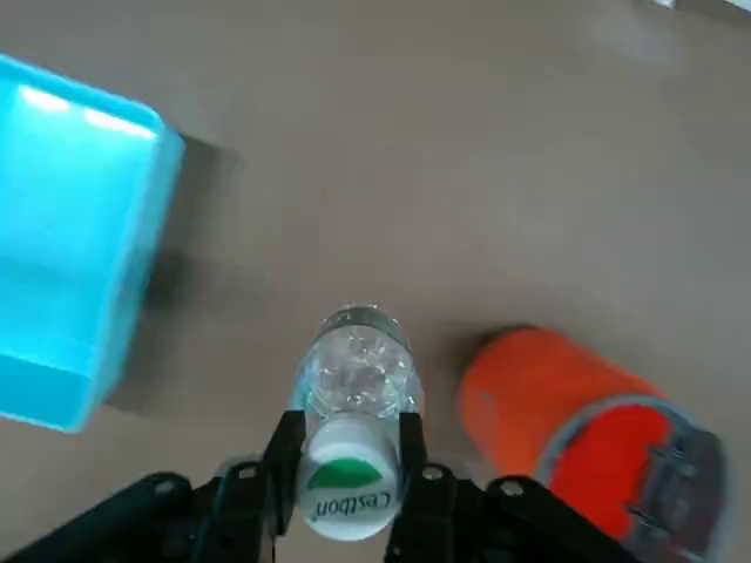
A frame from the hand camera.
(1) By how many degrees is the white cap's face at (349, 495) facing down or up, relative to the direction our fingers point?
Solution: Down by 6°
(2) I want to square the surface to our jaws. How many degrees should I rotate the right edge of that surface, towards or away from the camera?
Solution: Turn it towards the camera by 1°
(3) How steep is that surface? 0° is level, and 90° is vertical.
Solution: 7°
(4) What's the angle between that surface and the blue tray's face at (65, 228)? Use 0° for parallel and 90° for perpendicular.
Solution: 7°
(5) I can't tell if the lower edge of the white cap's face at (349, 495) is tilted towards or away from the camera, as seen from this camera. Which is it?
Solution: Away from the camera
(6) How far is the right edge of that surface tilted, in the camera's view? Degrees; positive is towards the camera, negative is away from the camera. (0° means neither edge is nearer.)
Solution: 4
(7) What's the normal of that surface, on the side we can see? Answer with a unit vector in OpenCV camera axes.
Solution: (0.00, 0.21, -0.98)
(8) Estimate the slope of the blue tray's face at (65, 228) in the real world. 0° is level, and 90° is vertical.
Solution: 0°
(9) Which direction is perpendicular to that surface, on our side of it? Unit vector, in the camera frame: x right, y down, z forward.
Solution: (0.11, 0.16, -0.98)
